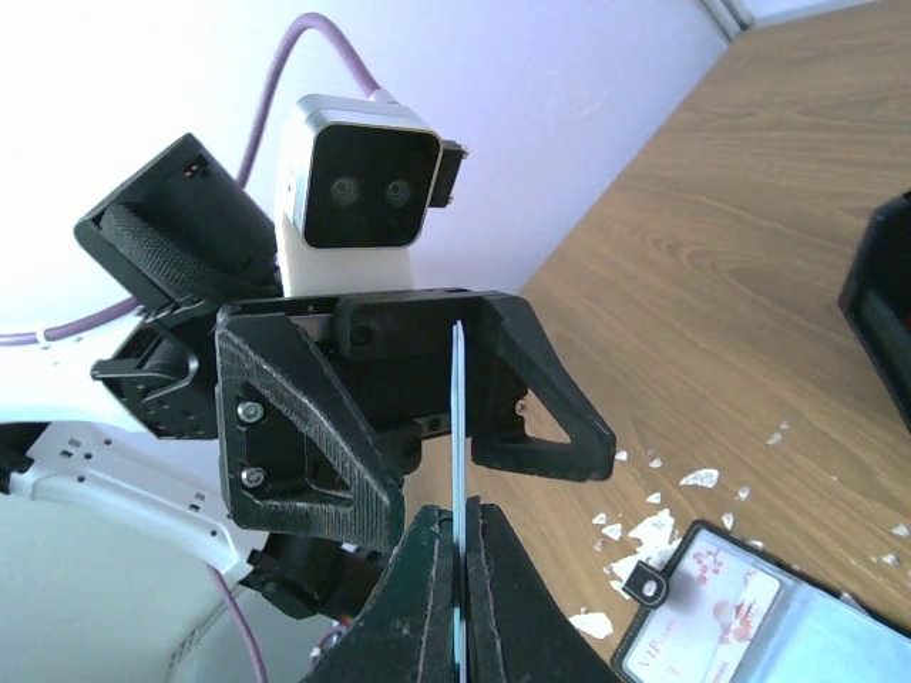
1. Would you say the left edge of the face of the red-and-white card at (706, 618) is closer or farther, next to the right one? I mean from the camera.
Farther.
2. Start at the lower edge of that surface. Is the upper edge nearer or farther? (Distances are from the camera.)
Farther.
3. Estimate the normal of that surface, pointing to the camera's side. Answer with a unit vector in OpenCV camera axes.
[-0.74, -0.56, -0.38]
